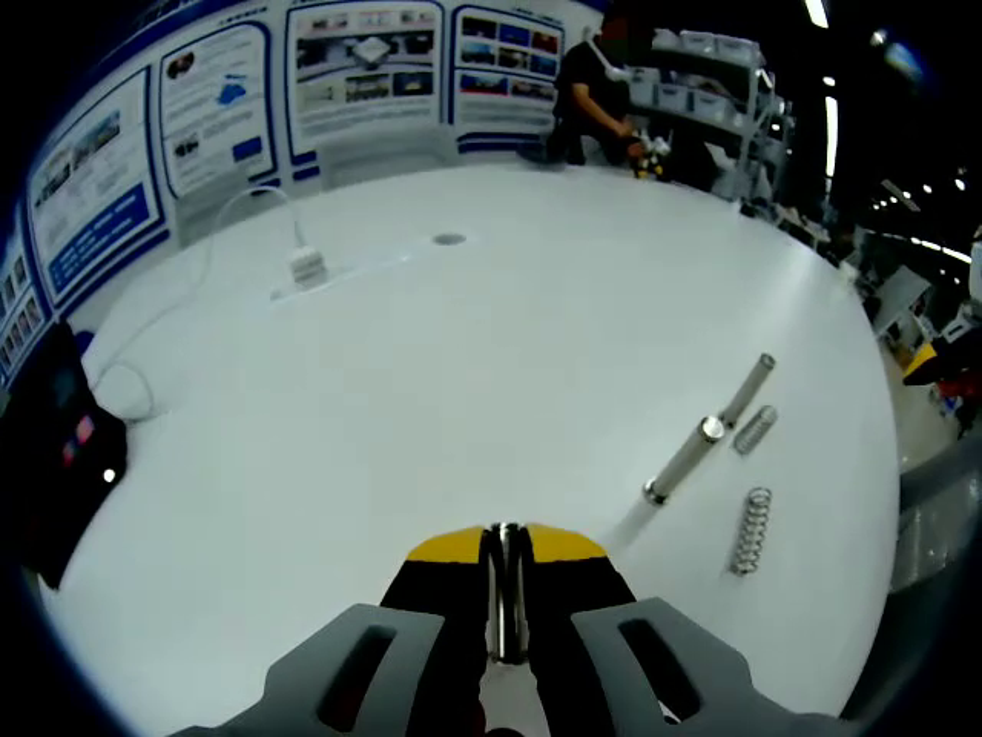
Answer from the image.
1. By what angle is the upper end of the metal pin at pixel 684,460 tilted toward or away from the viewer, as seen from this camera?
Toward by 47 degrees.
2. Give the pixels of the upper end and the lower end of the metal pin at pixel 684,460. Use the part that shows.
718,418 and 647,500
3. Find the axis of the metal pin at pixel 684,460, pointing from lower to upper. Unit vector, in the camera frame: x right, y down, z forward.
[0.04, -0.73, -0.68]
